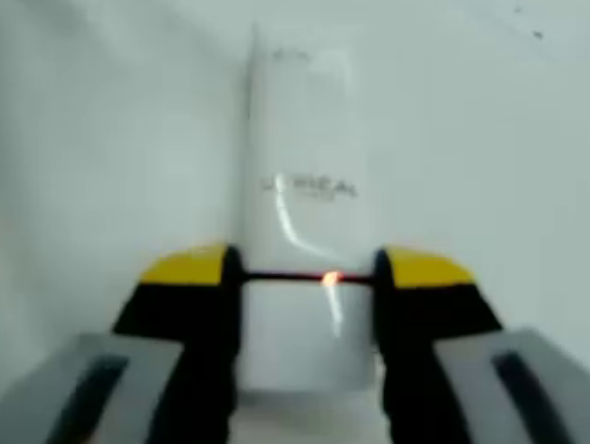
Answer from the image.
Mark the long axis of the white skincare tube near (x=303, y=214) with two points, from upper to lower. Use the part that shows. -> (x=304, y=33) and (x=302, y=393)
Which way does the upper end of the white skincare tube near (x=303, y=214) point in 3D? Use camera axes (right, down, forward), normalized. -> [0.02, -0.89, 0.45]
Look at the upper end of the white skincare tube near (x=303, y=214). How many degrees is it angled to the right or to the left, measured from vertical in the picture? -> 0°
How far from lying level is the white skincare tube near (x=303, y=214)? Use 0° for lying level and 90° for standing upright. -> 3°
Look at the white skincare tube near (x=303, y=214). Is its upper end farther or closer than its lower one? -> farther
